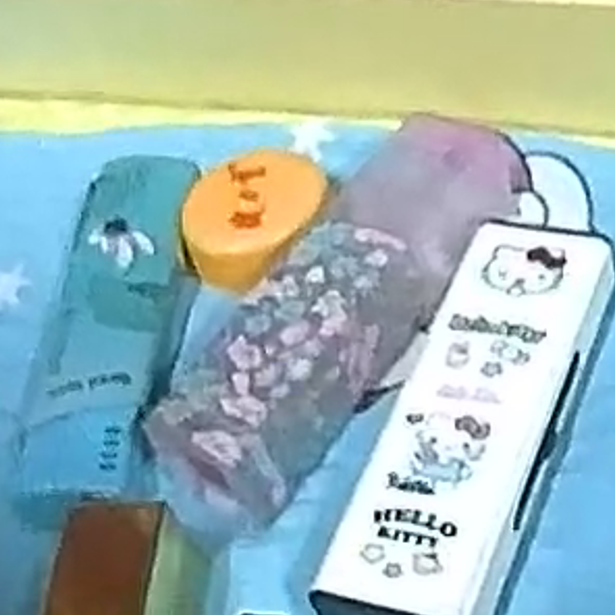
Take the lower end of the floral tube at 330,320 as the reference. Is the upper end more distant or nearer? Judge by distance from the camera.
more distant

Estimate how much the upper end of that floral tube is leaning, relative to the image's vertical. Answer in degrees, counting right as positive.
37

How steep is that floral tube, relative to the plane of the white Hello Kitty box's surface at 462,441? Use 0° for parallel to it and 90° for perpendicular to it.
3°

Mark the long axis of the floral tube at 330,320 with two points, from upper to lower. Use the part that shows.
487,120 and 180,524

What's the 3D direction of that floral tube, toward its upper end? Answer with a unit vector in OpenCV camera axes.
x=0.57, y=-0.71, z=0.41

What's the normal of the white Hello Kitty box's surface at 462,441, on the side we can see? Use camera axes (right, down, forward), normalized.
x=-0.24, y=-0.67, z=-0.71

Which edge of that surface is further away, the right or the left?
left

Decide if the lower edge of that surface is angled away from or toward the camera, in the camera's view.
toward

